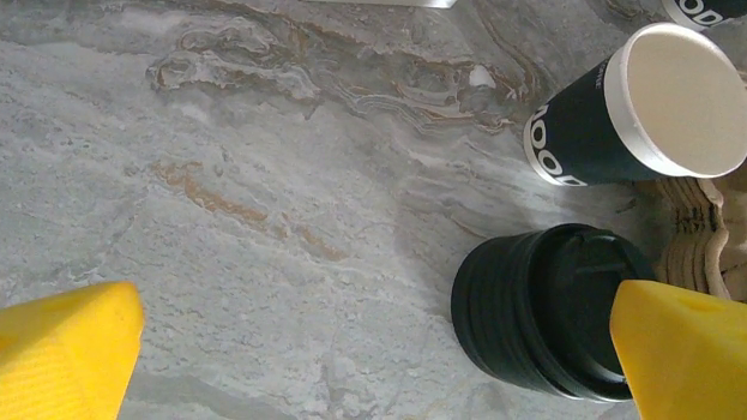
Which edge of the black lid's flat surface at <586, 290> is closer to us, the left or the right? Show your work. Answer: Normal (right, down, forward): (0.33, -0.19, -0.92)
Result: left
